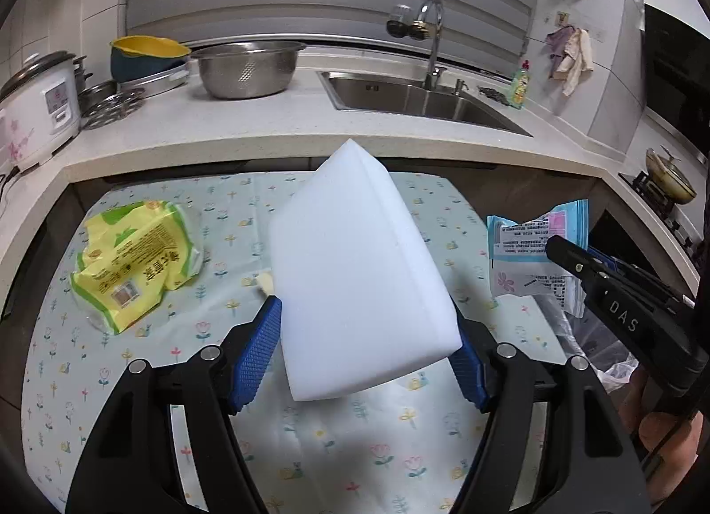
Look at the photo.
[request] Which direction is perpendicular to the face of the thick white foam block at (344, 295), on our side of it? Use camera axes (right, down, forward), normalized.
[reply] (-0.60, -0.31, -0.74)
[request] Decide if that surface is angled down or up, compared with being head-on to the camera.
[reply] up
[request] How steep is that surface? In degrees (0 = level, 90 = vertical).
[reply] 47 deg
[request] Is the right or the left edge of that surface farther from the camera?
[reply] left
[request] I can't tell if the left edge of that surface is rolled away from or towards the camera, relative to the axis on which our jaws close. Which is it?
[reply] away
